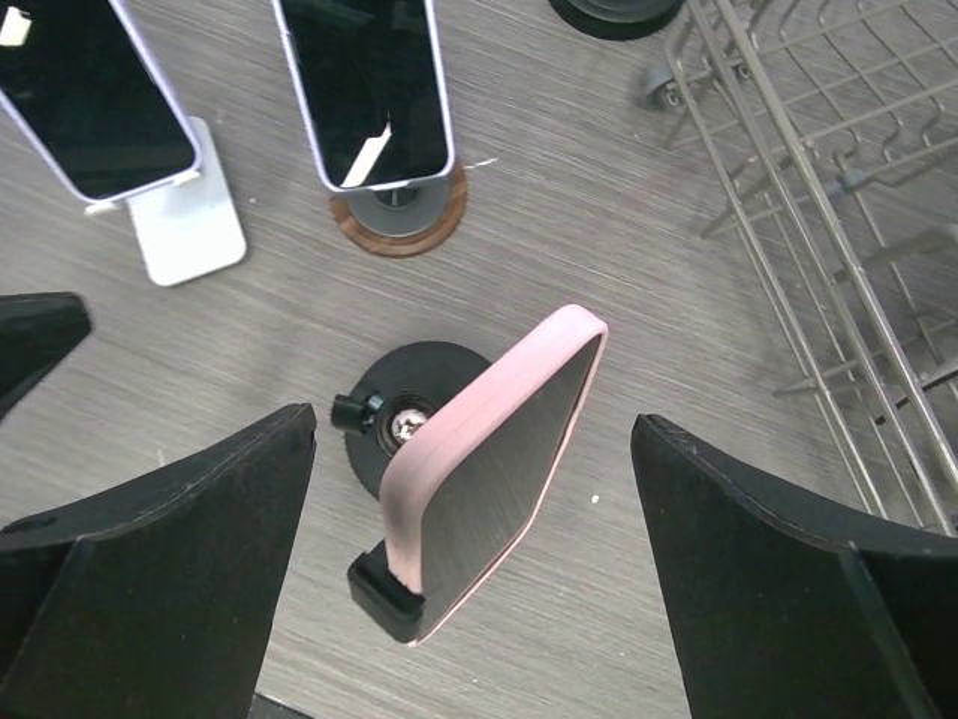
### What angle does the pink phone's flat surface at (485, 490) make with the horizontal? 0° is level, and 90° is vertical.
72 deg

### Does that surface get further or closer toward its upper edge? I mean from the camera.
closer

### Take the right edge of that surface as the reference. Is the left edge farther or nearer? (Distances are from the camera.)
nearer

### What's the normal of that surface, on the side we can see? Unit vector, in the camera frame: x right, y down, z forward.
[0.72, 0.57, -0.38]

